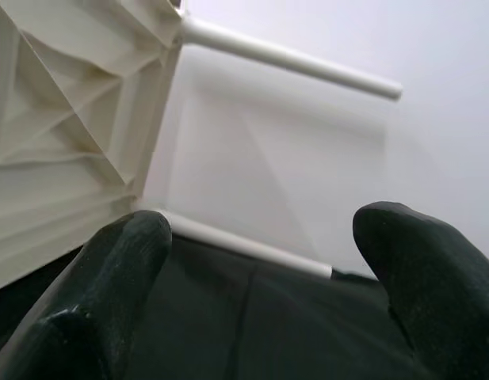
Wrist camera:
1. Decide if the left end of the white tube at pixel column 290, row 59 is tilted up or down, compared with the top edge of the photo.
up
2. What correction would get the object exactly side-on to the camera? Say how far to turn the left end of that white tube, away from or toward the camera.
turn it 10 deg away from the camera
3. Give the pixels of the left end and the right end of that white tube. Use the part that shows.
column 181, row 27 and column 401, row 93
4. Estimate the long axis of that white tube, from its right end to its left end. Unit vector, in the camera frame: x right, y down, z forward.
(-0.96, -0.25, -0.13)
